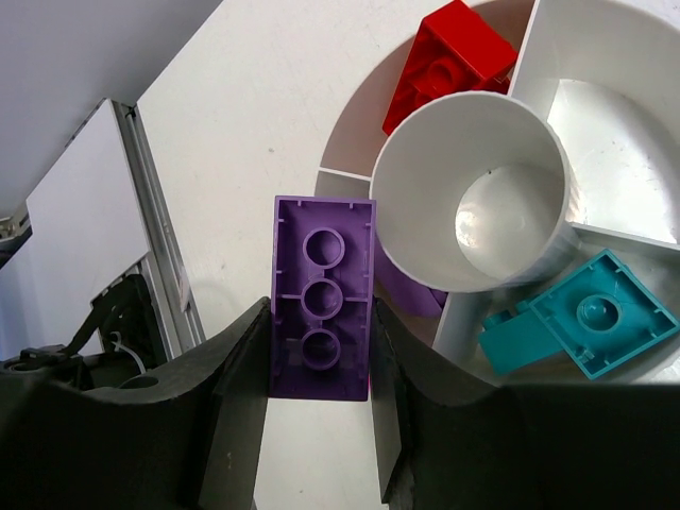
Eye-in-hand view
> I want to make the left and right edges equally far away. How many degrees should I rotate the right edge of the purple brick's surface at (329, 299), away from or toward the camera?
turn it away from the camera by 1°
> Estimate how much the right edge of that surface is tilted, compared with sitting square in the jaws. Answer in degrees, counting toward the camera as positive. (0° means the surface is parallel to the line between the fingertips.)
0
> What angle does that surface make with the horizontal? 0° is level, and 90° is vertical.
32°
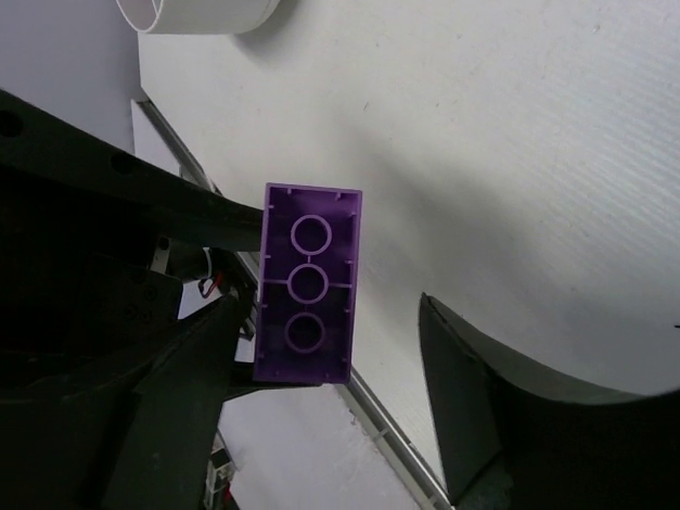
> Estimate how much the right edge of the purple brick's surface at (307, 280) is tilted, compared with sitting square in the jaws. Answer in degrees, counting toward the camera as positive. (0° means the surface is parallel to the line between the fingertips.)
-6
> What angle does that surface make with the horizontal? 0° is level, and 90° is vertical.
60°
